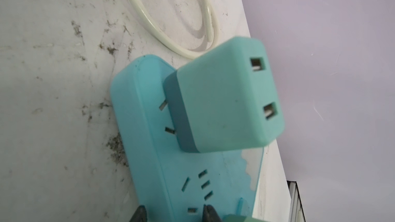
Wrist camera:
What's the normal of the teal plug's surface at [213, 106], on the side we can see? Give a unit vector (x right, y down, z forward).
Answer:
x=-0.57, y=0.19, z=-0.80
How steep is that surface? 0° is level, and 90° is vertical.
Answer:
88°.
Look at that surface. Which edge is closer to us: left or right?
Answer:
The right edge.
